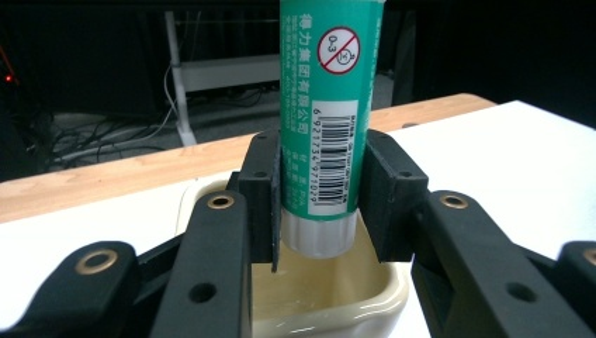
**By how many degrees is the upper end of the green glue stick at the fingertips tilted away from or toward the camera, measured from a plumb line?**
Away by 5 degrees

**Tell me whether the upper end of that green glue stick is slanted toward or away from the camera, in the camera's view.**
Toward

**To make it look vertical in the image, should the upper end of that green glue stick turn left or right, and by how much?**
Turn it left by 1 degree

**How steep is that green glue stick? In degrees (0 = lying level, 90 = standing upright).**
84 degrees

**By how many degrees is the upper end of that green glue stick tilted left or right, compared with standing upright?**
Left by 3 degrees

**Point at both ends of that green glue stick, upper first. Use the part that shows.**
(326, 0) and (320, 257)

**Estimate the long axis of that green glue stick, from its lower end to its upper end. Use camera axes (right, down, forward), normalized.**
[-0.01, -0.89, -0.45]

